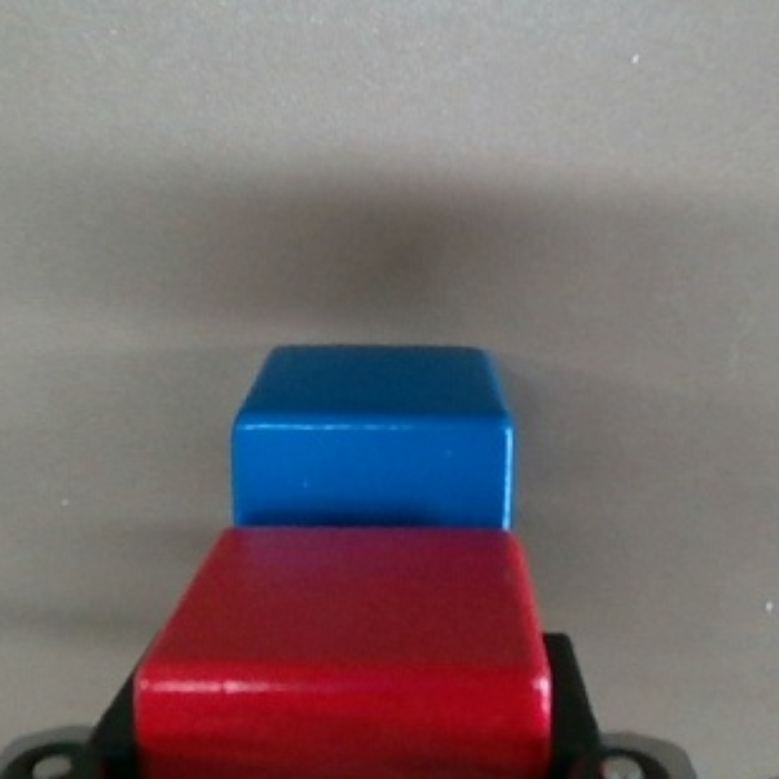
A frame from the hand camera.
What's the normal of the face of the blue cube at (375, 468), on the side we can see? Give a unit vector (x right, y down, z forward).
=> x=-0.03, y=0.22, z=-0.98
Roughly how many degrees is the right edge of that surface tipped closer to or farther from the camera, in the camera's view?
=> closer by 2 degrees
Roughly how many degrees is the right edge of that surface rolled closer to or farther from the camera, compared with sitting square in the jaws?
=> farther by 1 degree
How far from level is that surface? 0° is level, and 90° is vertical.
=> 5 degrees
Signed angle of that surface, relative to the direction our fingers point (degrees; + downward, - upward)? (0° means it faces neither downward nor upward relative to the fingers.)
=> 2
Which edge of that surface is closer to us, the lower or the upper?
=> upper
